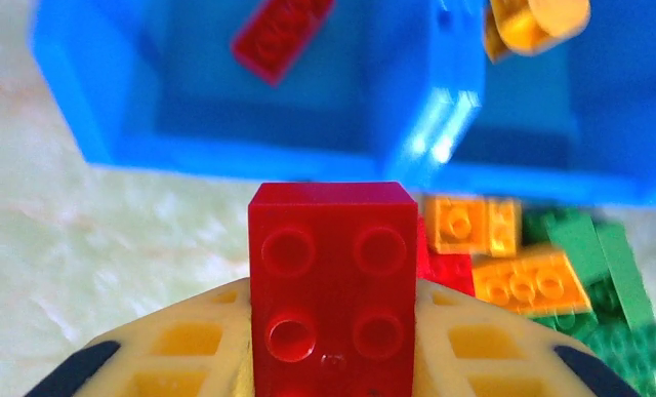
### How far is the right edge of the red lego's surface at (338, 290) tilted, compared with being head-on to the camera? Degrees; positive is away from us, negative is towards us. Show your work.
Normal (right, down, forward): (0.03, 0.20, -0.98)
Result: 4

